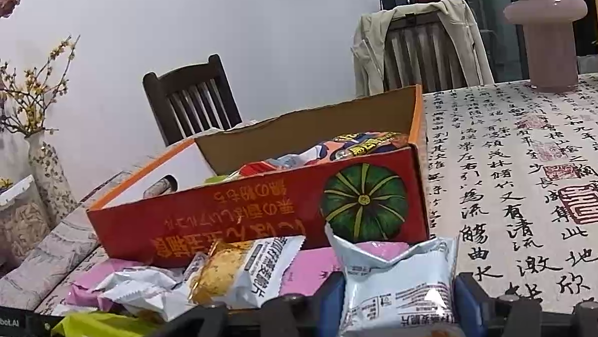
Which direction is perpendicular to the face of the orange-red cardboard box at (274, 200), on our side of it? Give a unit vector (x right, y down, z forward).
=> (-0.29, 0.40, -0.87)
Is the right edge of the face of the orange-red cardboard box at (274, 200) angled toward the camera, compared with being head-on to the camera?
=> Yep
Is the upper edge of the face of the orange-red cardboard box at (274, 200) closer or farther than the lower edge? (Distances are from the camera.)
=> Closer
